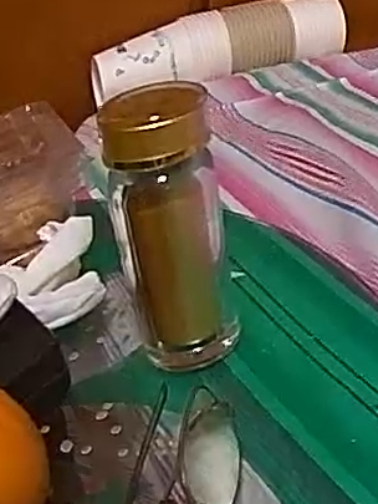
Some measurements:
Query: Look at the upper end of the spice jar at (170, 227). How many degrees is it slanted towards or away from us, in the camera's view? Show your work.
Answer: Ends: upper (153, 85); lower (199, 366)
Axis, lower to upper (right, down, forward): [-0.18, -0.87, -0.46]
Result: towards us by 26 deg
